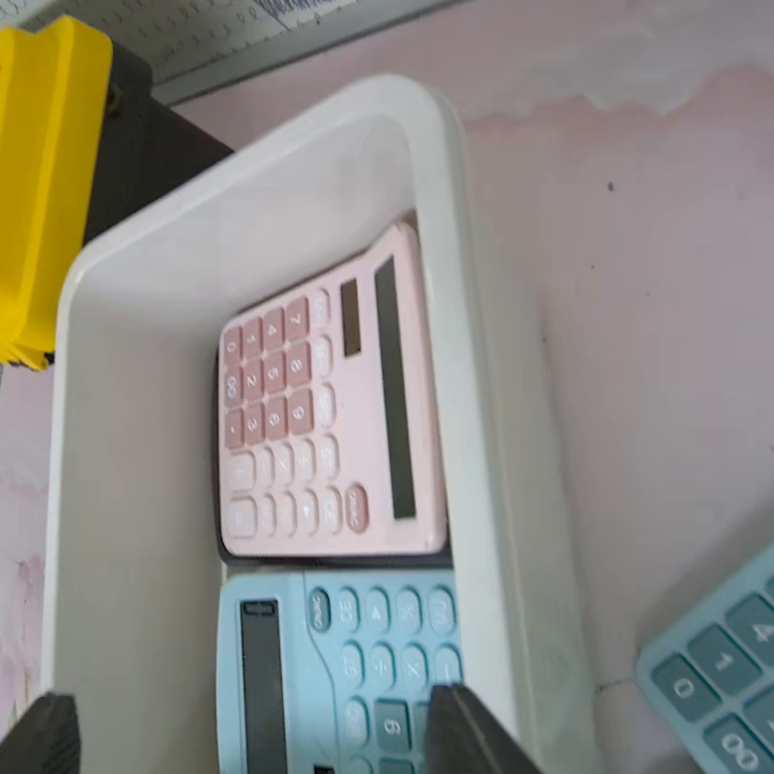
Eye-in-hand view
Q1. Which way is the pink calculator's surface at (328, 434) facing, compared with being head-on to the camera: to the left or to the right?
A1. To the left.

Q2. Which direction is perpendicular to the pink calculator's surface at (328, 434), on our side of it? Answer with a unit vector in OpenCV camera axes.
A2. [-0.65, -0.14, -0.75]

